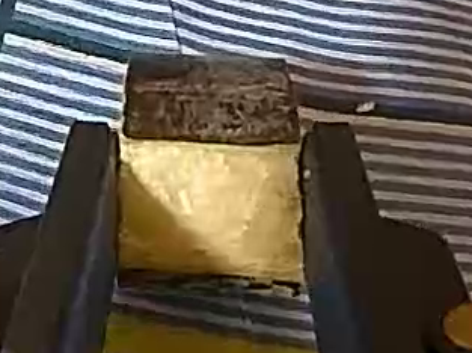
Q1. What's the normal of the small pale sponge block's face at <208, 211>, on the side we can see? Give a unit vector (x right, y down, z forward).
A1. (0.04, 0.26, -0.96)

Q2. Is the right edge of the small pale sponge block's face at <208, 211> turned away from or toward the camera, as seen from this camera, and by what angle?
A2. away from the camera by 1 degree

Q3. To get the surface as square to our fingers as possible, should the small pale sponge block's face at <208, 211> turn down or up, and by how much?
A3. turn it down by 17 degrees

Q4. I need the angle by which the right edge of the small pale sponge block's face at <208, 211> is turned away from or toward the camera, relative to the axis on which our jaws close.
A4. away from the camera by 1 degree

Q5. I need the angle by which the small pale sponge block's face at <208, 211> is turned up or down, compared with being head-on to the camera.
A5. down by 17 degrees

